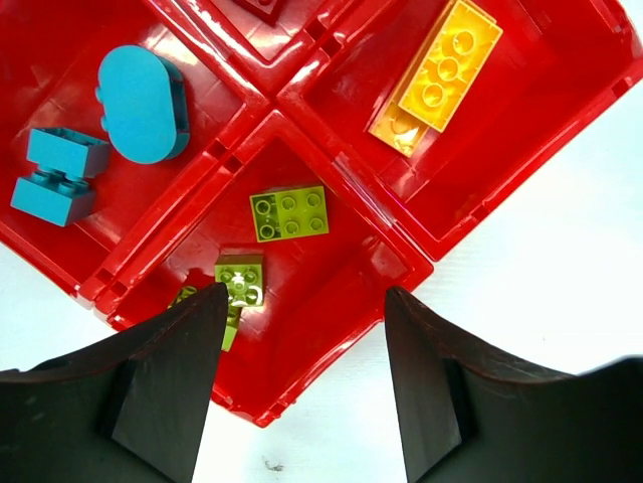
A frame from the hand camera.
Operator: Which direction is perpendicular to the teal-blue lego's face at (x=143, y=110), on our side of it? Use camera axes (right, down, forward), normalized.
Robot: x=0.04, y=0.29, z=-0.96
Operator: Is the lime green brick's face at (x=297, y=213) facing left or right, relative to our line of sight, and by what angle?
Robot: 0 degrees.
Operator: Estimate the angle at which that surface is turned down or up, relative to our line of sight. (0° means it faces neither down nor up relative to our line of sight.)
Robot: 11 degrees down.
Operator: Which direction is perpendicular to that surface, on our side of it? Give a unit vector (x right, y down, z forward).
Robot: x=0.05, y=0.26, z=-0.96
